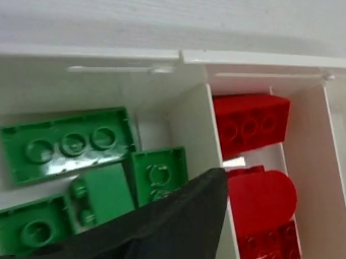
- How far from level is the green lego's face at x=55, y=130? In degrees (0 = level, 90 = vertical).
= 1°
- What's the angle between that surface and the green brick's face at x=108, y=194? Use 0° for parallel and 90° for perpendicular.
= 1°
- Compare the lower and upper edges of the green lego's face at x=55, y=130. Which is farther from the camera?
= the upper edge
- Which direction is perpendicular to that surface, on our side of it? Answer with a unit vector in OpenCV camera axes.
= (0.33, -0.21, -0.92)
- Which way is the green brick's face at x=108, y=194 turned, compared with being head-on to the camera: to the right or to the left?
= to the right
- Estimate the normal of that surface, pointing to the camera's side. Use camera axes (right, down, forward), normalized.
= (0.31, -0.19, -0.93)
